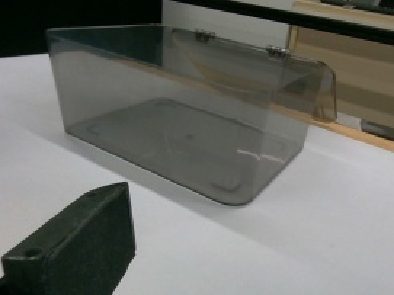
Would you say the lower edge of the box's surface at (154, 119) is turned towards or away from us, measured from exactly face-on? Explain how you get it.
Normal (right, down, forward): (-0.59, 0.37, -0.72)
Result: away from us

